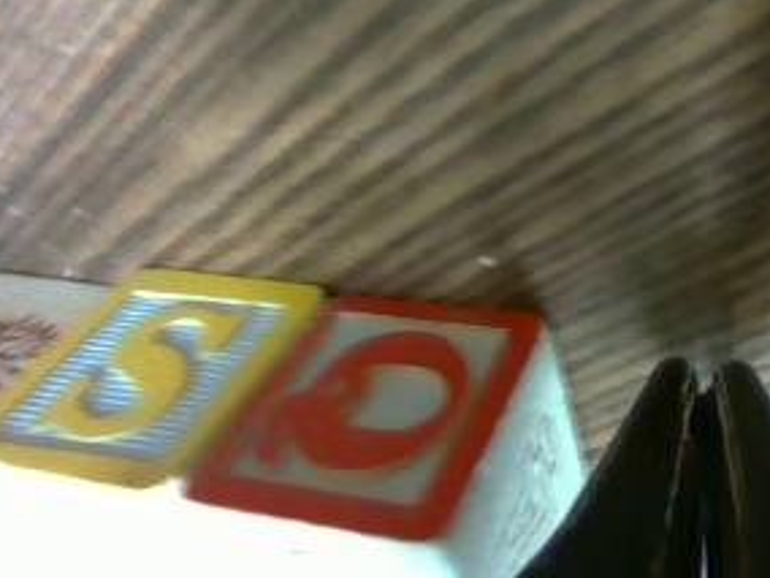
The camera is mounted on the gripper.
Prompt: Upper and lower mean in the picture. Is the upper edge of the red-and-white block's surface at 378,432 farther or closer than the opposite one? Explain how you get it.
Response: Normal (right, down, forward): x=-0.25, y=-0.73, z=-0.64
Result: Farther.

